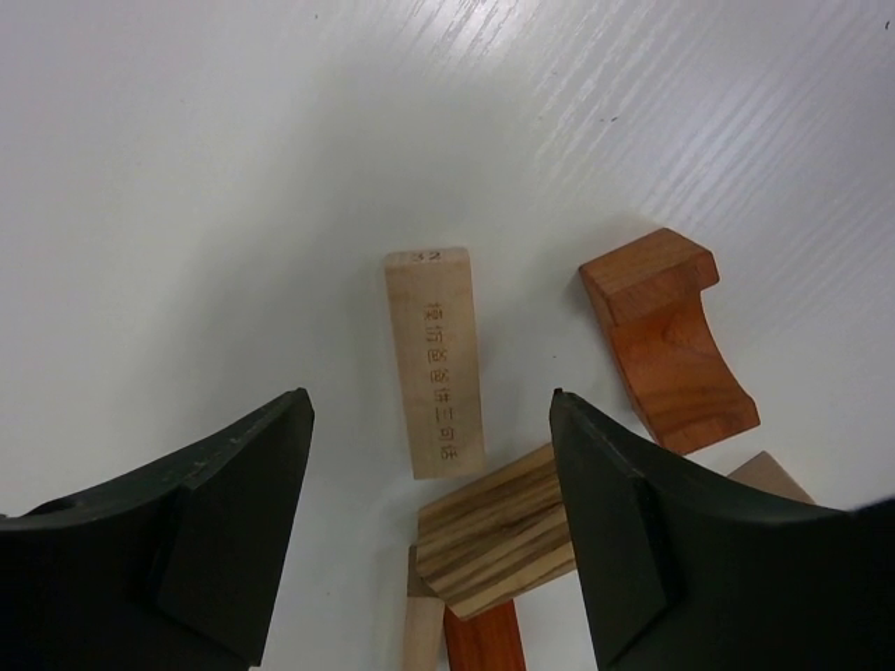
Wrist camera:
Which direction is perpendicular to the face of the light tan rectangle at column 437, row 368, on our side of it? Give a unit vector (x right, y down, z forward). (0.01, 0.38, -0.92)
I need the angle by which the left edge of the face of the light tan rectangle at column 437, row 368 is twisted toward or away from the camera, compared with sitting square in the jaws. Toward by 1°.
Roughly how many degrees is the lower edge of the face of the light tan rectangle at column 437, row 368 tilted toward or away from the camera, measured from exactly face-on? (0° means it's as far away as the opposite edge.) Away by 26°.
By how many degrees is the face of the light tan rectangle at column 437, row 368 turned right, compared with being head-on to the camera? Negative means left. 0
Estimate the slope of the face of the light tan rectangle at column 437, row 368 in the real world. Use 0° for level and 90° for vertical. 1°.
